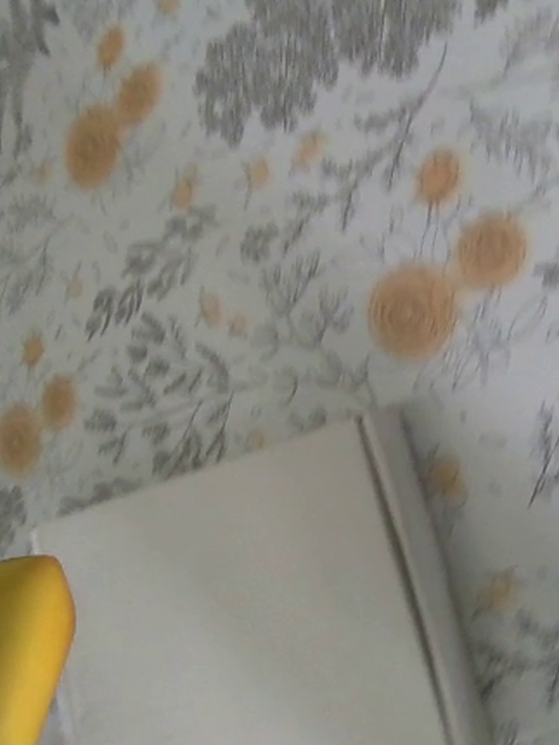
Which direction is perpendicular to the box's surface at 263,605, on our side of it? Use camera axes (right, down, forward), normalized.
[-0.59, 0.02, -0.81]

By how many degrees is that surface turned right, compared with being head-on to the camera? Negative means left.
-38

